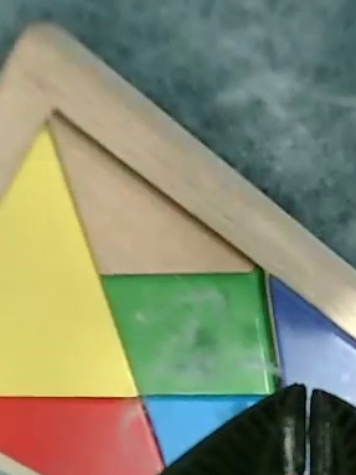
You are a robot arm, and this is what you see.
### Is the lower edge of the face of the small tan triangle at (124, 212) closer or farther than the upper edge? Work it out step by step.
Normal (right, down, forward): (-0.28, 0.50, -0.82)
Result: Farther

